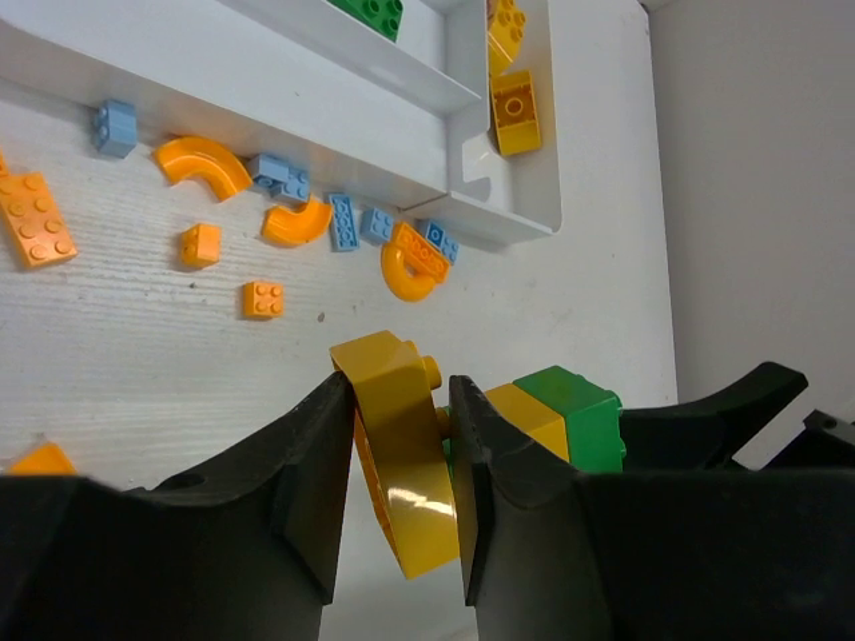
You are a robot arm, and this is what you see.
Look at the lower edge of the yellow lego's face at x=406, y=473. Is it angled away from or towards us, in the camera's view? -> away from us
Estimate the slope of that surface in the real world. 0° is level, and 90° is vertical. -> 35 degrees
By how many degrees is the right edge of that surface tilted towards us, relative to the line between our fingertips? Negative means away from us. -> -17
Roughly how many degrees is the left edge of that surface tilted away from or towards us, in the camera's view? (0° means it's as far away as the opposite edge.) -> towards us by 17 degrees
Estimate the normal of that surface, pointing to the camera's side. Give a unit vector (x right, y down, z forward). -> x=0.28, y=0.24, z=-0.93
